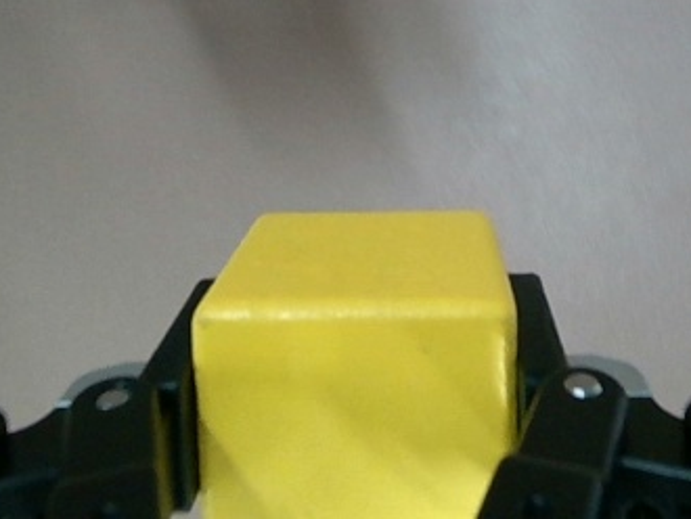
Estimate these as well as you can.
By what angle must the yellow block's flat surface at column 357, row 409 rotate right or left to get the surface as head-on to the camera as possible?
Turn it 7° right.

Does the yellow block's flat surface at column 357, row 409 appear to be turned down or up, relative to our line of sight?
Down.

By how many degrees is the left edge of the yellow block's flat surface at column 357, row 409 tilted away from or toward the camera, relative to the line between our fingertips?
3° away from the camera.

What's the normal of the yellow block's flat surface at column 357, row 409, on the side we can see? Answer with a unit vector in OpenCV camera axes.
x=-0.13, y=0.29, z=-0.95

